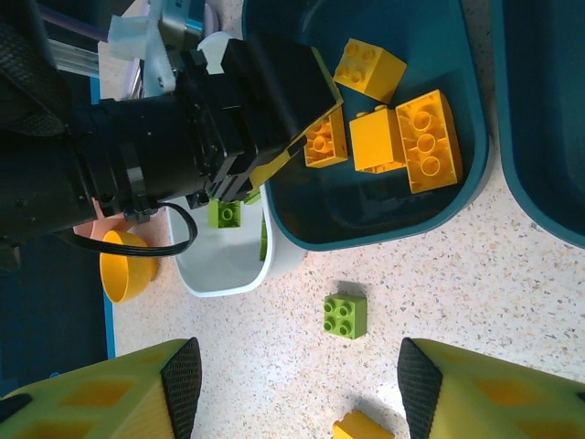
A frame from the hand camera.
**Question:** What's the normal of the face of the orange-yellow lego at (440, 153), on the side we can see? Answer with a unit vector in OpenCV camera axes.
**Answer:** (-0.69, 0.01, -0.73)

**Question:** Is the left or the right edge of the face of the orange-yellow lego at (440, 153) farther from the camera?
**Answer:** The left edge

